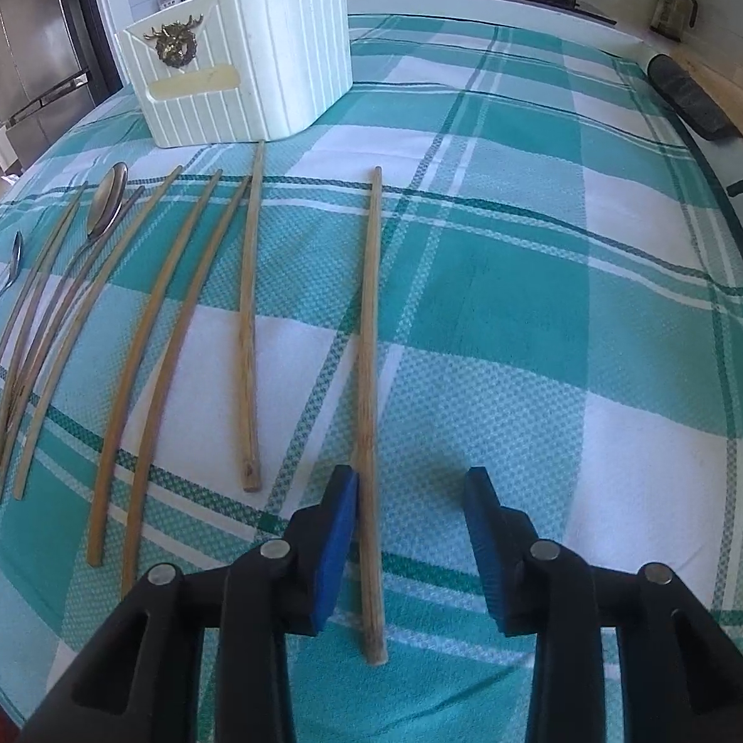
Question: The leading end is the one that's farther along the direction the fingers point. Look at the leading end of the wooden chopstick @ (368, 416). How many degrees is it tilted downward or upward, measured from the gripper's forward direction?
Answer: Upward by 48°

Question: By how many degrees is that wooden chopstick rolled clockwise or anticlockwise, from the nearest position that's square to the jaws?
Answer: Anticlockwise by 3°

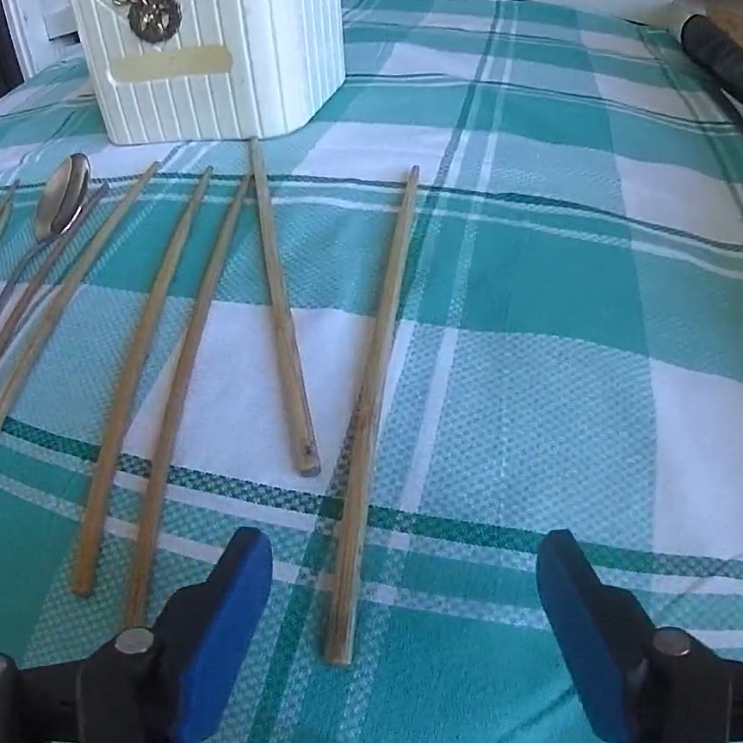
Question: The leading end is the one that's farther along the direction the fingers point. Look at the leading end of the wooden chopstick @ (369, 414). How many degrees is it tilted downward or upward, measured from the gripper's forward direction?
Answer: Upward by 38°

